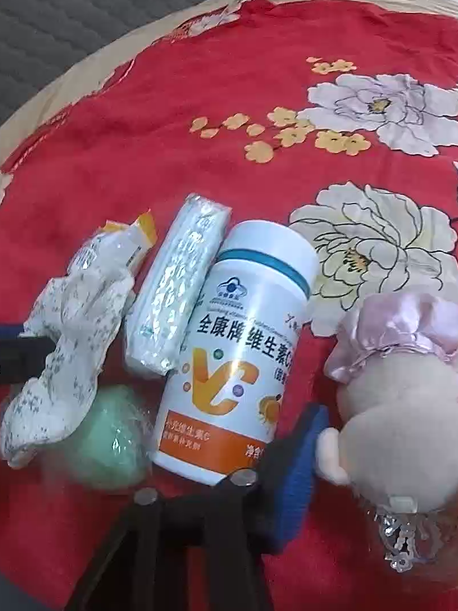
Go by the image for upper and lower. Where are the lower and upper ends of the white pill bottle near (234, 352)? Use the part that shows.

(197, 481) and (287, 227)

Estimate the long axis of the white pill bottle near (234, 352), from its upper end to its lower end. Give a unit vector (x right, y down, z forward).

[-0.38, 0.86, -0.35]

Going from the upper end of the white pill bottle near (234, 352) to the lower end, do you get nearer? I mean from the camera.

Yes.

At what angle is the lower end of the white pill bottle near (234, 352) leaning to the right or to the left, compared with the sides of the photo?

Left by 19 deg.

